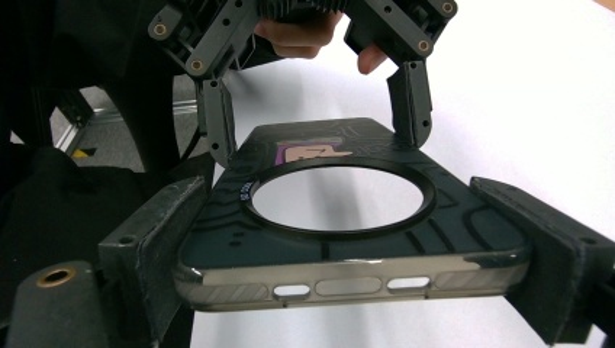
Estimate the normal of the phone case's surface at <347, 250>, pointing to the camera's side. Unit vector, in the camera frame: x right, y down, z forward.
x=-0.03, y=-0.91, z=-0.41
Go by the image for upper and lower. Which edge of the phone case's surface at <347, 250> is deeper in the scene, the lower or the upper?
the upper edge
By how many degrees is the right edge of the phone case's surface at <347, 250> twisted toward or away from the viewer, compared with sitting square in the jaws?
toward the viewer by 2 degrees
